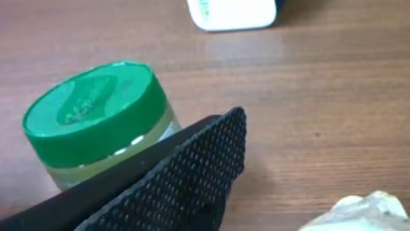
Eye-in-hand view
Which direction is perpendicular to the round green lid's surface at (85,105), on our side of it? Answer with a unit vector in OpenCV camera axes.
[-0.33, -0.73, -0.60]
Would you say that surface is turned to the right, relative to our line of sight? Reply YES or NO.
NO
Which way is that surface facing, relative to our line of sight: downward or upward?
Up.
